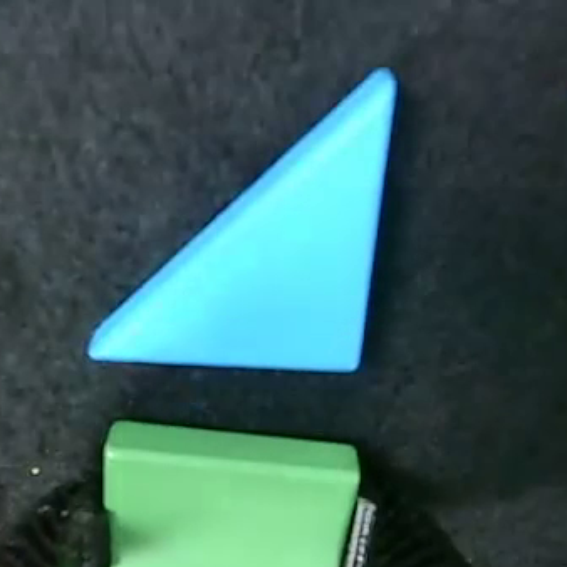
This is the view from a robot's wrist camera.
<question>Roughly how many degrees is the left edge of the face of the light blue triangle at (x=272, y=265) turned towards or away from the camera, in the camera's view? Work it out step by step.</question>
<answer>Normal (right, down, forward): (-0.01, 0.44, -0.90)
Result: away by 1°</answer>
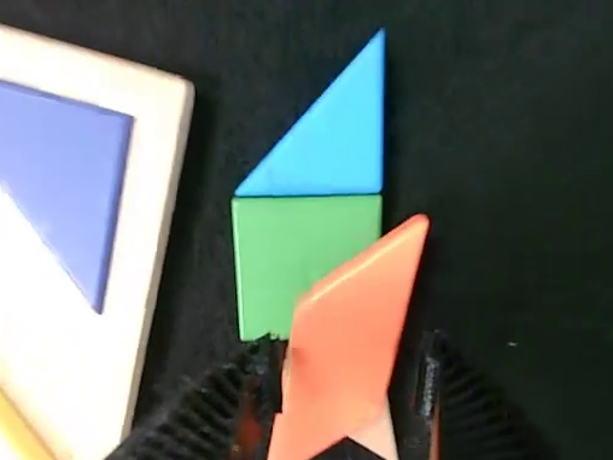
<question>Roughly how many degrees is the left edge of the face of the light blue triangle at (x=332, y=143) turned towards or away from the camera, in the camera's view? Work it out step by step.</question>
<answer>Normal (right, down, forward): (-0.01, 0.18, -0.98)
Result: towards by 2°</answer>
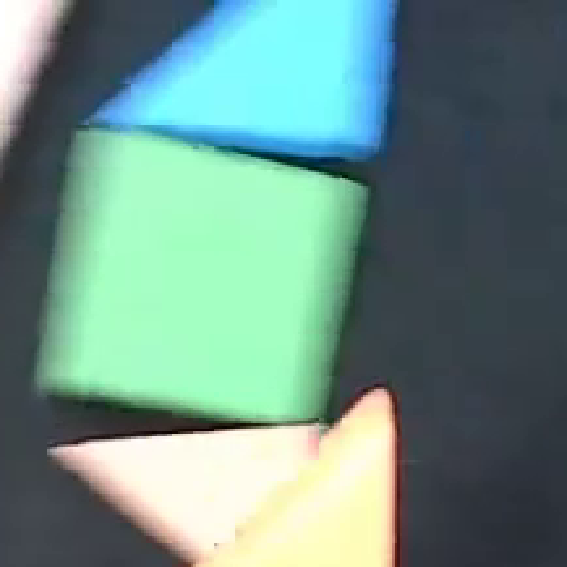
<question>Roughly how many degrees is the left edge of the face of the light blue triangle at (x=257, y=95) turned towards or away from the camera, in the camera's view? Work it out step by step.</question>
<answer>Normal (right, down, forward): (0.14, -0.19, -0.97)
Result: towards by 8°</answer>
